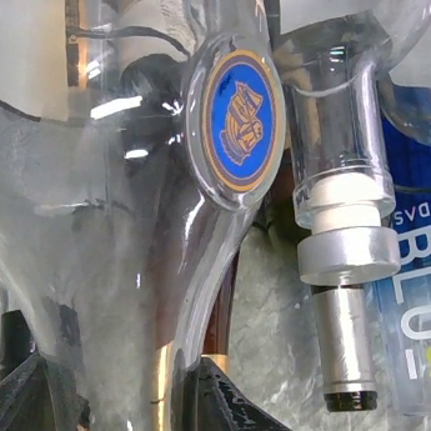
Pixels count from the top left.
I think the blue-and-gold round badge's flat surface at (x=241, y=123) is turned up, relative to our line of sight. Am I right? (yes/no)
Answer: yes
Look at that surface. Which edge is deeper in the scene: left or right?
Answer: the right edge
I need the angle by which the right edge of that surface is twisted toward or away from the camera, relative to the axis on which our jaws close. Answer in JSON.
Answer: {"direction": "away", "degrees": 31}
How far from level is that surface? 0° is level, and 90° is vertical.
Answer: 14 deg
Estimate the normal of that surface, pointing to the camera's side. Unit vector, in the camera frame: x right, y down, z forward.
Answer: x=0.61, y=-0.10, z=-0.79
